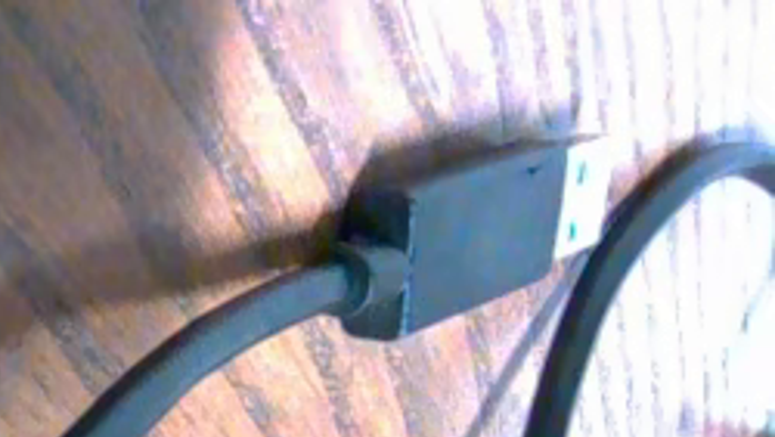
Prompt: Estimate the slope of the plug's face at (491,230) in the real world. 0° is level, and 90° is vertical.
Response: 6 deg.

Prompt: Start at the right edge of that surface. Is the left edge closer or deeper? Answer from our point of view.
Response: Closer.

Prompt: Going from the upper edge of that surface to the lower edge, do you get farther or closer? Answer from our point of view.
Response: Farther.

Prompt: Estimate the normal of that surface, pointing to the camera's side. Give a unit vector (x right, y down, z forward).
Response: (0.86, 0.15, -0.48)

